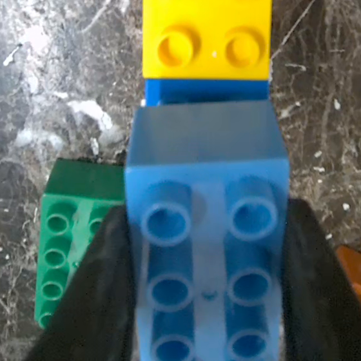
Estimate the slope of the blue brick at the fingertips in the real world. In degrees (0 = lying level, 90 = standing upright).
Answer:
2 deg
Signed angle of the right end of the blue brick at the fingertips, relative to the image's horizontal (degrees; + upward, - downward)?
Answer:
1
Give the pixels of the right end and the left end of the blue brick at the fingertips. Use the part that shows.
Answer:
(269,90) and (144,92)
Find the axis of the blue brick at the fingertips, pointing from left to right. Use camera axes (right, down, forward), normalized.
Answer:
x=1.00, y=-0.01, z=-0.05
